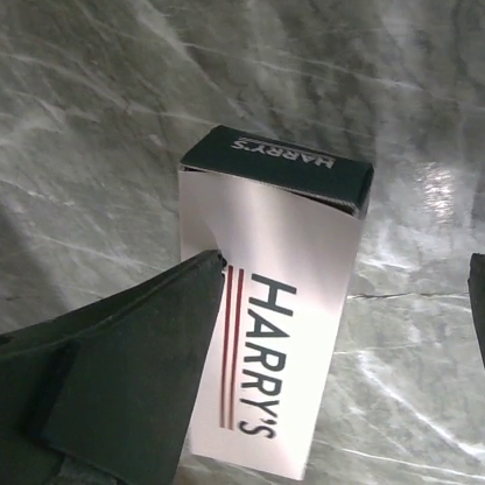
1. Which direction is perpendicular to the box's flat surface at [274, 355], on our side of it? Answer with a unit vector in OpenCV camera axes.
x=-0.34, y=0.60, z=-0.73
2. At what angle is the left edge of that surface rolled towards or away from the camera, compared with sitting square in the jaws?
Away by 7°
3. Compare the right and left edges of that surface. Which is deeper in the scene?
Left
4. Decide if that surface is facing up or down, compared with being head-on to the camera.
Down
